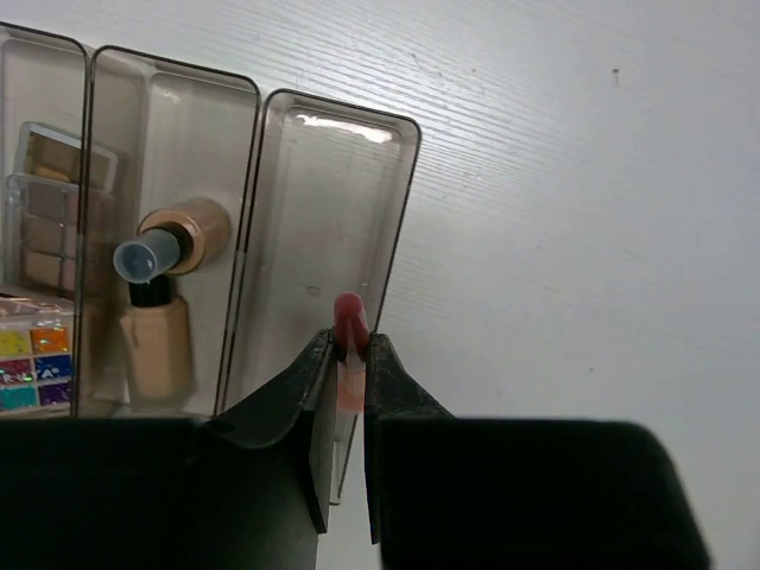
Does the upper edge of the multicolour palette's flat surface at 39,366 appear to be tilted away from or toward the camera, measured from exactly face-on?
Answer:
toward
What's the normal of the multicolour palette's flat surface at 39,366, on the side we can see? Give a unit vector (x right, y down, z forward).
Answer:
[0.43, 0.46, -0.78]
